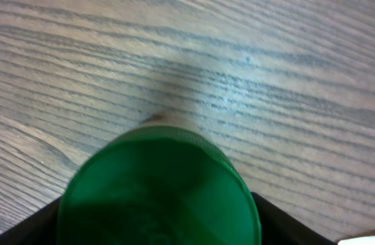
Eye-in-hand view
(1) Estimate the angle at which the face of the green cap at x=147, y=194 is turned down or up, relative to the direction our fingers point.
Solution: 27° up
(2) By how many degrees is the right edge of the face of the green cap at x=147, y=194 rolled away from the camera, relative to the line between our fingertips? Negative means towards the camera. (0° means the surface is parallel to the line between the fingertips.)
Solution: -1
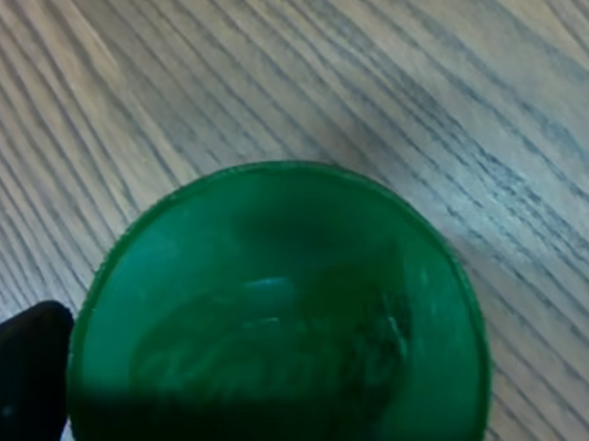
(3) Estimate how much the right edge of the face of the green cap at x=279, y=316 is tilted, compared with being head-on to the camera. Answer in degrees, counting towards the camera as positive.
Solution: 5
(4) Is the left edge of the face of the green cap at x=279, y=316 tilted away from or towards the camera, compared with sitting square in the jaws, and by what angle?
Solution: 2° towards
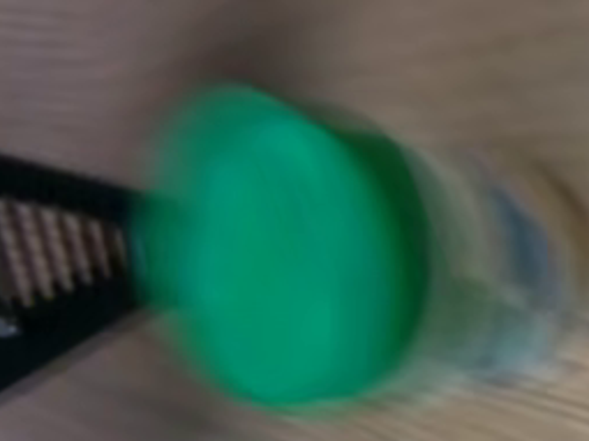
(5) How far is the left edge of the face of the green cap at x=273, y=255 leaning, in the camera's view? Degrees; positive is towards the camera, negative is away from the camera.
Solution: -50
